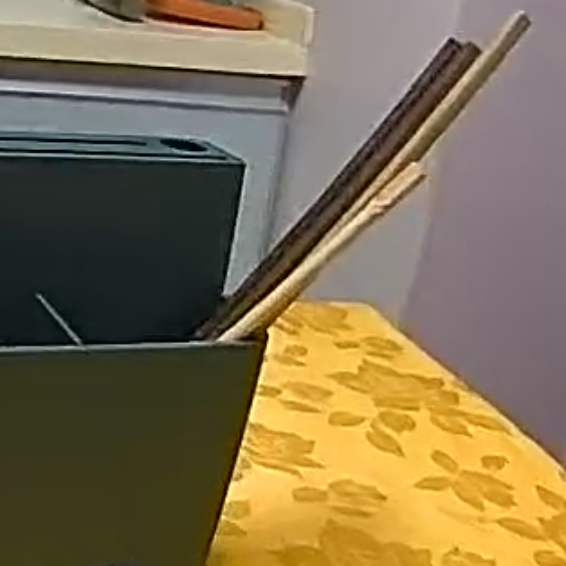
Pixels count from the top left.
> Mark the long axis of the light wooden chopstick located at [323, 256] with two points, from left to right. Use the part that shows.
[224, 347] and [418, 162]
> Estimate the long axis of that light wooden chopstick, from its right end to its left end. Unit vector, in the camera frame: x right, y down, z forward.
[-0.76, 0.65, 0.03]
